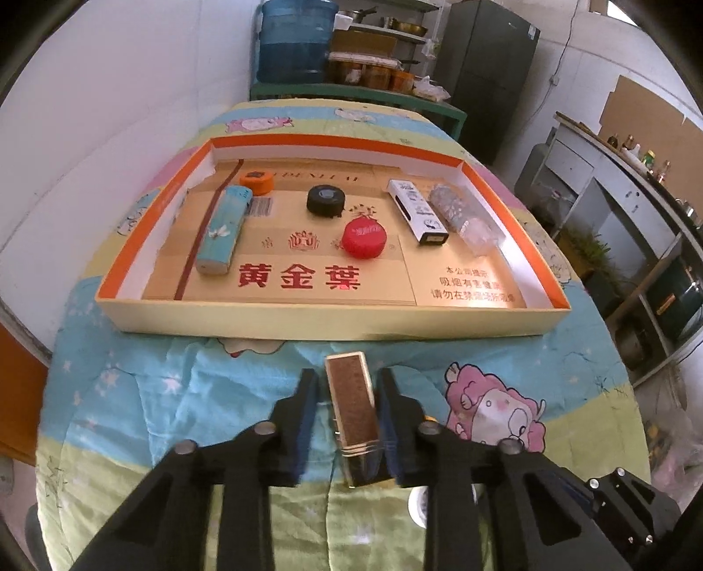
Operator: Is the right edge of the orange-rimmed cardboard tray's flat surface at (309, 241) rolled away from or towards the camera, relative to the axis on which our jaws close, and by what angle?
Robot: 8° away
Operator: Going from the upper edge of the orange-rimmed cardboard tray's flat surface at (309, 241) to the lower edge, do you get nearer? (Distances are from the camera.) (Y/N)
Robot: Y
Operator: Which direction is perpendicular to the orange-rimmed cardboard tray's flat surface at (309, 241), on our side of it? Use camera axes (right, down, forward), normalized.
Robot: (0.16, -0.63, -0.76)
